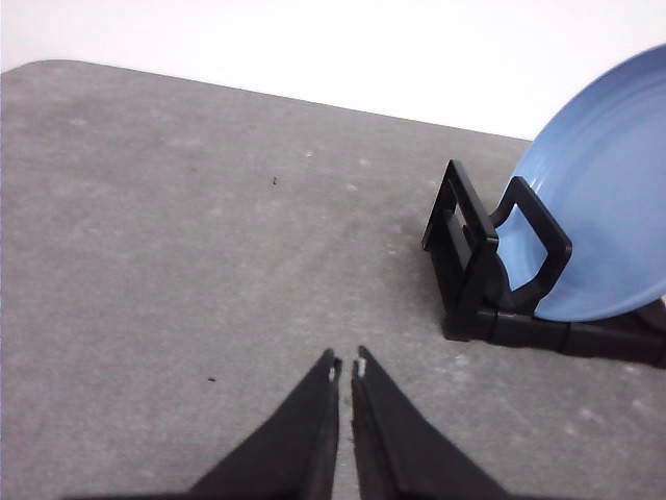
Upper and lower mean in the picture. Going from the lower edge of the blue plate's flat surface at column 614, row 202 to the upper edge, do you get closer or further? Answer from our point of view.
Further

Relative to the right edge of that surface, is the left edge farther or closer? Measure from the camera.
Farther

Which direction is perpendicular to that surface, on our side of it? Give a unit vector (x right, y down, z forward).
(-0.87, -0.41, -0.27)

